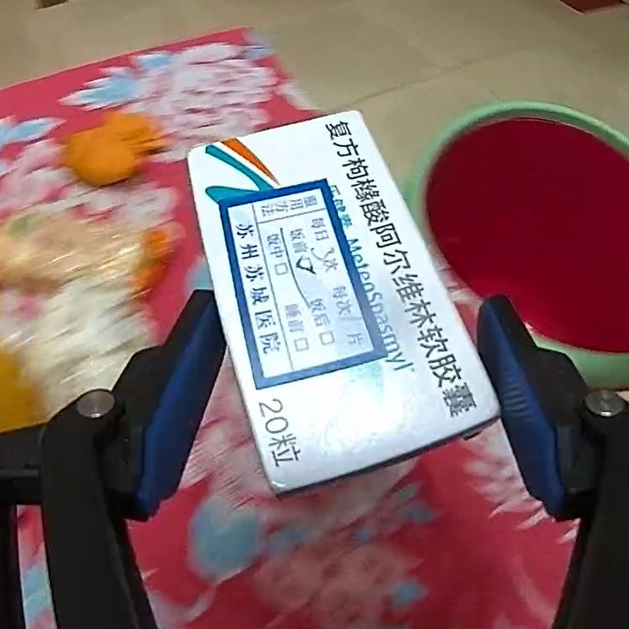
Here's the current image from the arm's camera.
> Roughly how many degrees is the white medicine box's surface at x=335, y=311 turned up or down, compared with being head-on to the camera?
up by 21 deg
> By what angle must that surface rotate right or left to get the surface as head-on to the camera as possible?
turn it right by 1 deg
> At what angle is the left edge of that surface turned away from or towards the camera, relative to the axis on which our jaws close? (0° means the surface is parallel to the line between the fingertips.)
0 deg
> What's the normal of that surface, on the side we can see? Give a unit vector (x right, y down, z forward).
[-0.06, -0.35, -0.94]
